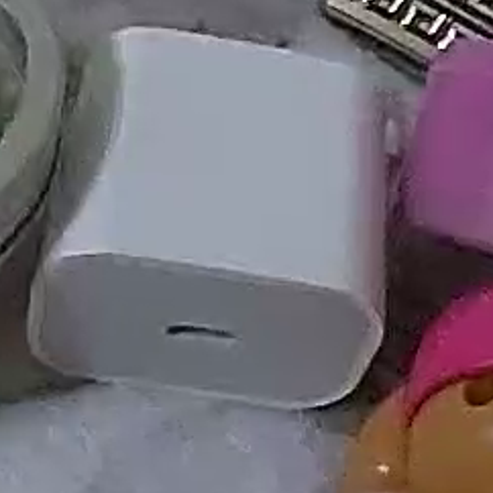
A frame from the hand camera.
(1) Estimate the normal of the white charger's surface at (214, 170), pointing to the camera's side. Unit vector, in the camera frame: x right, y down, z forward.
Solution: [0.19, -0.61, -0.77]
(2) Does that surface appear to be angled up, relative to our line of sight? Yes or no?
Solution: yes
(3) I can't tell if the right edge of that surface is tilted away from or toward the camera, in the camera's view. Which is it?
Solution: away
